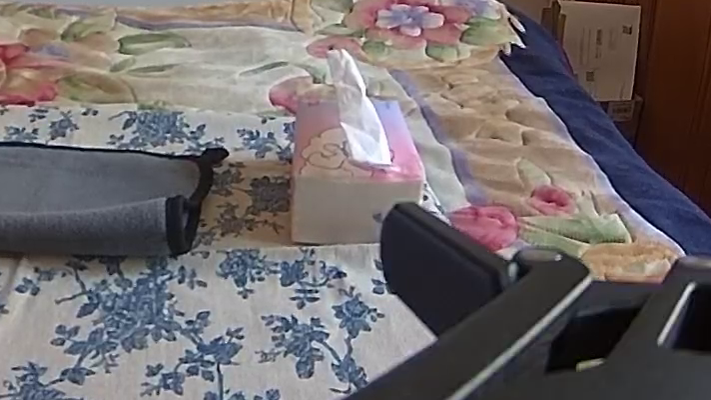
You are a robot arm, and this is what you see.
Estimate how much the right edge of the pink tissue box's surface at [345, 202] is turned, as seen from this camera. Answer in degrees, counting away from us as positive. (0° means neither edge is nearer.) 3
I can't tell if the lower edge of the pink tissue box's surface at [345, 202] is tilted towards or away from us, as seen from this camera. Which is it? Away from us.
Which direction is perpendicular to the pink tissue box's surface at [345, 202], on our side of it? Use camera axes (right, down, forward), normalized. x=0.06, y=0.36, z=-0.93
